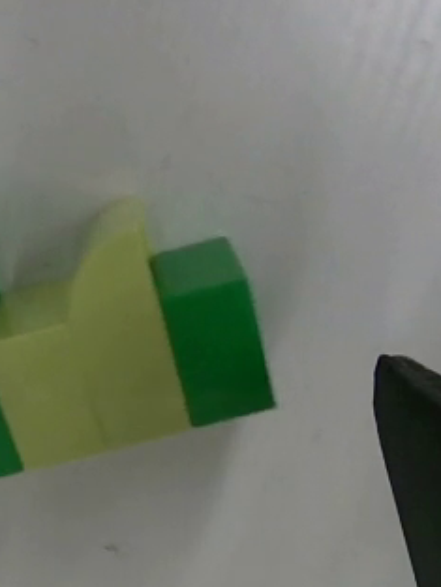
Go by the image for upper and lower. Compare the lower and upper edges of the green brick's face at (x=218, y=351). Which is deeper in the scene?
lower

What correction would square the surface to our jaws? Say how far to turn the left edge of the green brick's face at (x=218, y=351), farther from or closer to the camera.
turn it 5° farther from the camera

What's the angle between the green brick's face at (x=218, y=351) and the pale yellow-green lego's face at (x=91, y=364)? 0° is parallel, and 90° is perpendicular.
1°

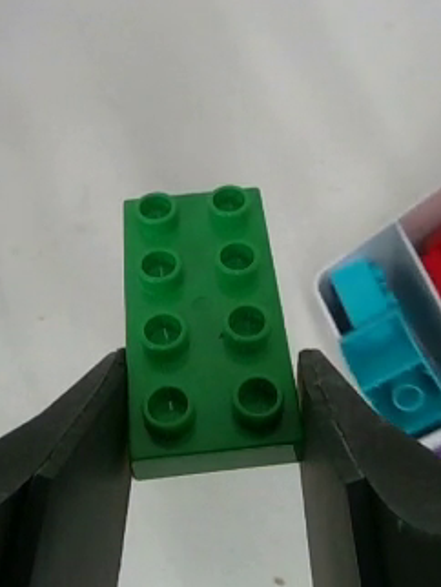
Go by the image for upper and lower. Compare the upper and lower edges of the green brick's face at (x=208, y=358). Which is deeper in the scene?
upper

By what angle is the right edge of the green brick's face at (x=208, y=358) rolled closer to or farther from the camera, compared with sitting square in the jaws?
0°

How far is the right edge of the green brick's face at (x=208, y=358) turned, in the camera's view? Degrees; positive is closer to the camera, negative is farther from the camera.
4

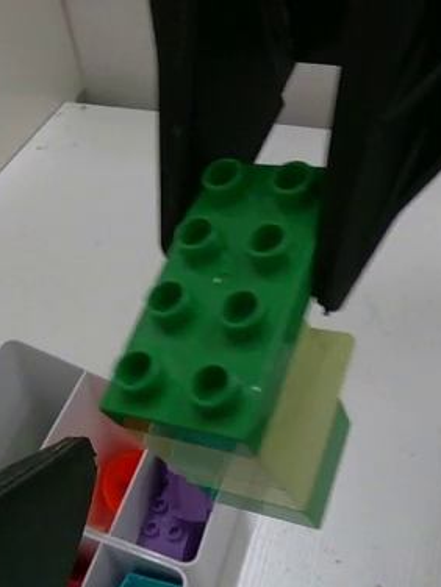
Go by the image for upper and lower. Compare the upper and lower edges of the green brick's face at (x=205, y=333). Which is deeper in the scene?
upper

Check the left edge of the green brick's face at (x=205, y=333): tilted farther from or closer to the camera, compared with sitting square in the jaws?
farther

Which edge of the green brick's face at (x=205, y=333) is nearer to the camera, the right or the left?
right

